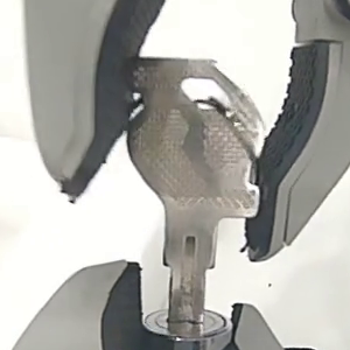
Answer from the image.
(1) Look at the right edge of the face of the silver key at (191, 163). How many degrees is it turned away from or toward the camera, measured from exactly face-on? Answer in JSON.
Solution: {"direction": "away", "degrees": 2}
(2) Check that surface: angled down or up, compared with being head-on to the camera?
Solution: down
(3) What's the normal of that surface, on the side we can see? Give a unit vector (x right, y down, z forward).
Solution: [0.00, 0.23, -0.97]
